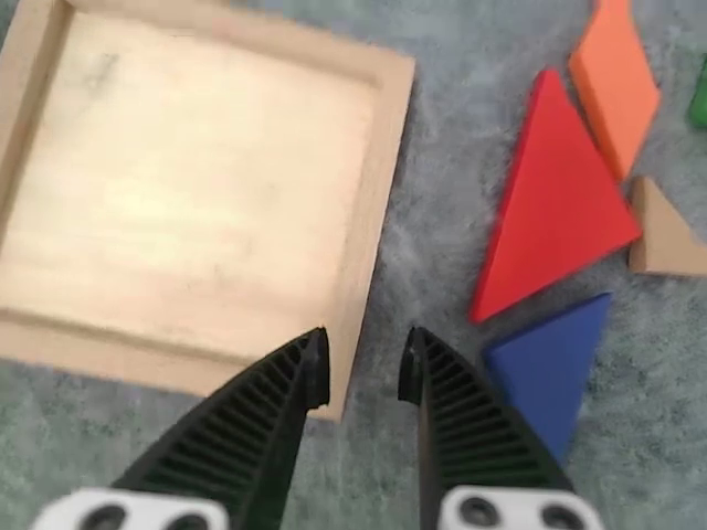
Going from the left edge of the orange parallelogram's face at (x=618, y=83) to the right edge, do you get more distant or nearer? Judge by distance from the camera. more distant
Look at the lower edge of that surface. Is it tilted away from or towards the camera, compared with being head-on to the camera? towards the camera
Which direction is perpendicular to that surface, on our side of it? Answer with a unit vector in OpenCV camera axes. [0.22, -0.11, -0.97]
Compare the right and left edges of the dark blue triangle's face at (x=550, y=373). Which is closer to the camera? the left edge
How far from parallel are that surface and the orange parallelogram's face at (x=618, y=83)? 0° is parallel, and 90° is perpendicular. 6°
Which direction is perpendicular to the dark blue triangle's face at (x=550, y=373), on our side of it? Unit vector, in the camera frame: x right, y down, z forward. [0.12, -0.12, -0.99]
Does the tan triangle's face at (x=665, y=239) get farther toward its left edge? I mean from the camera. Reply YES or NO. NO
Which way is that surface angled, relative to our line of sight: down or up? up
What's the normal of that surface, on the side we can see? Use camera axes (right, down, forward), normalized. [0.13, -0.12, -0.98]
